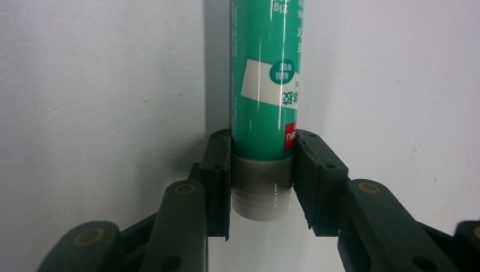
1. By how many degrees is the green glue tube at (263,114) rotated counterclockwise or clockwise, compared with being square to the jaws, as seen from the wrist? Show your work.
Ends: upper (267,0); lower (259,220)
Axis, lower to upper (right, down, forward): [0.01, -0.96, -0.27]
Fingers: [-0.01, -0.31, 0.95]
Result: 0 degrees.
